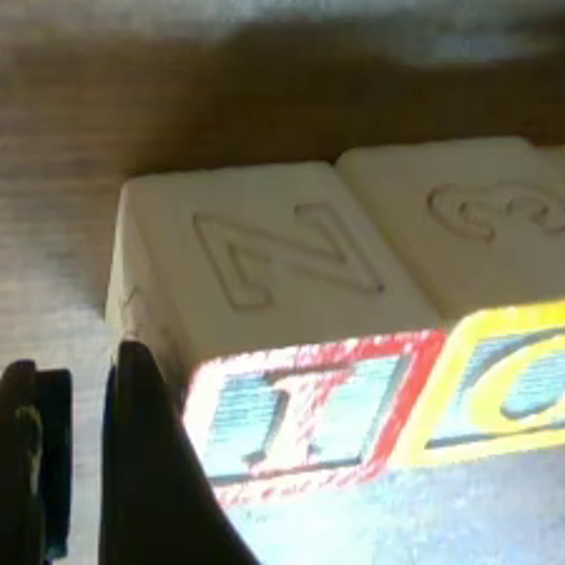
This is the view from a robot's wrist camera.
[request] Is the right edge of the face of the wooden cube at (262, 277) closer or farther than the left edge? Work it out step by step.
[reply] Normal (right, down, forward): x=0.19, y=-0.65, z=-0.74
Result: farther
